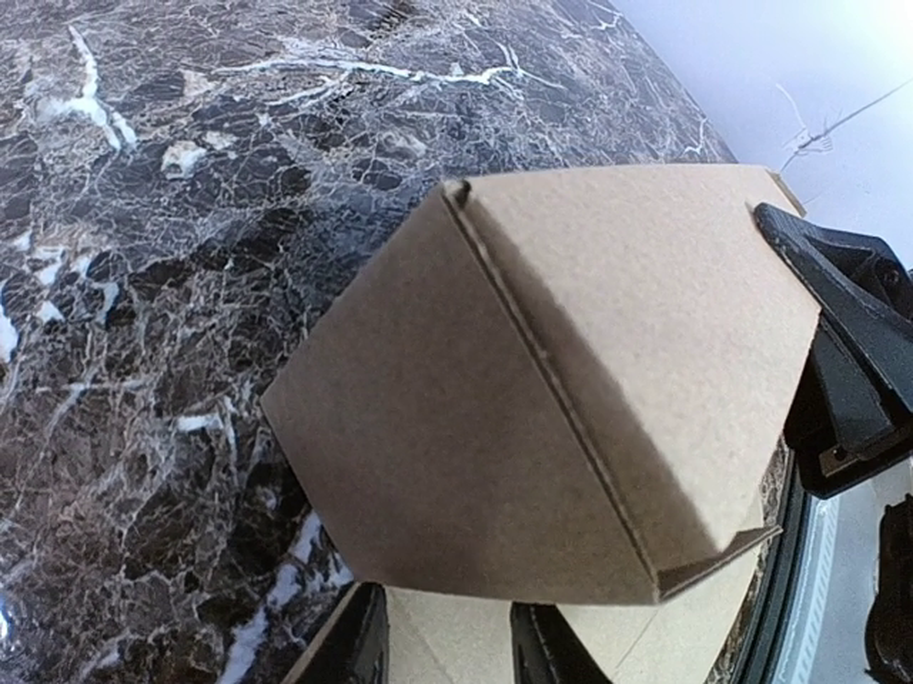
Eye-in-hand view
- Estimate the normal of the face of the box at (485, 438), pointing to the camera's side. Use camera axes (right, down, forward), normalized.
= (-0.69, 0.30, -0.66)
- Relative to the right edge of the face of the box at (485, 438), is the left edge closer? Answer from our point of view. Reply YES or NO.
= NO
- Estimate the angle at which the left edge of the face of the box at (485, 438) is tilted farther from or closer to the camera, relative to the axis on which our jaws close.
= Farther by 45°.
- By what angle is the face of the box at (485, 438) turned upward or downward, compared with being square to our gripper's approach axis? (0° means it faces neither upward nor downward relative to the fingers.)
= 0°.
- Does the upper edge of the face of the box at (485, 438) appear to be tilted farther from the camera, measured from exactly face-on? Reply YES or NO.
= NO
